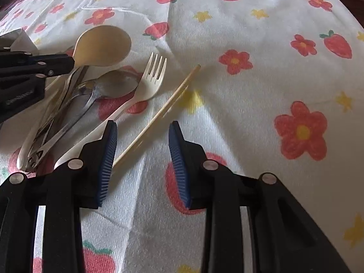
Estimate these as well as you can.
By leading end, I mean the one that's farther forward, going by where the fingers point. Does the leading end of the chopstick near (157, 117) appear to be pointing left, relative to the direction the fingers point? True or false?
False.
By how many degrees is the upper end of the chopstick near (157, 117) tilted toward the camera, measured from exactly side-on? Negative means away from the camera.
-18
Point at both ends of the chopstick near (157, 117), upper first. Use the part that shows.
(200, 65) and (112, 167)
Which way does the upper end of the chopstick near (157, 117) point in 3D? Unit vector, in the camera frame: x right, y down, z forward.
[0.59, -0.76, 0.27]
